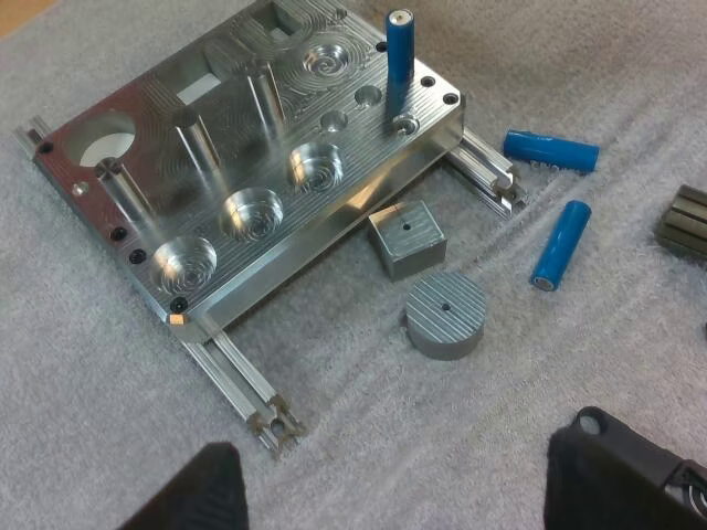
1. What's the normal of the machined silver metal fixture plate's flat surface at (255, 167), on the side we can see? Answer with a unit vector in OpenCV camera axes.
x=-0.09, y=-0.47, z=-0.88
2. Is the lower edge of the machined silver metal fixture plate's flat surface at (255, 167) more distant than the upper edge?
no
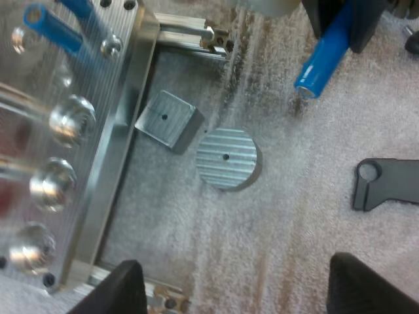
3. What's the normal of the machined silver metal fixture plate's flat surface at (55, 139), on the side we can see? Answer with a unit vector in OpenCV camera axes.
x=-0.25, y=-0.17, z=-0.95
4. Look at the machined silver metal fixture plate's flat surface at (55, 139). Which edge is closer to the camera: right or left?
the right edge
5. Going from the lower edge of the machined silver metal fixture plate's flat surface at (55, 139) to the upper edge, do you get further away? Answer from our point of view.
yes
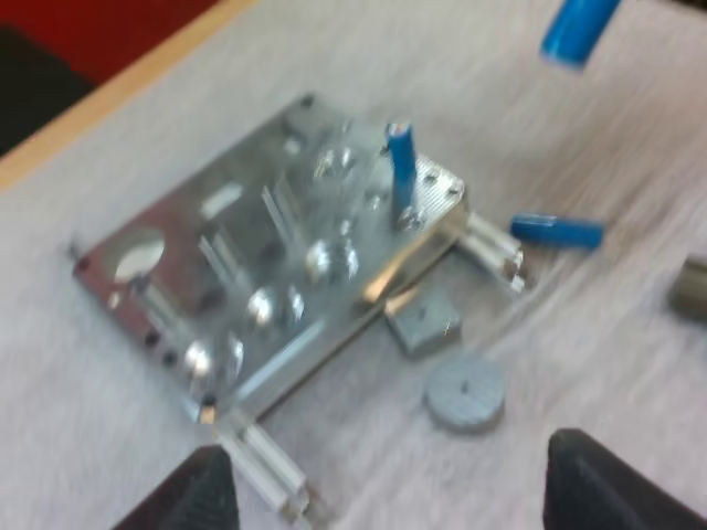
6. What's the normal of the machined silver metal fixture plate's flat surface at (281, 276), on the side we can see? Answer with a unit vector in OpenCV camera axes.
x=-0.17, y=-0.56, z=-0.81
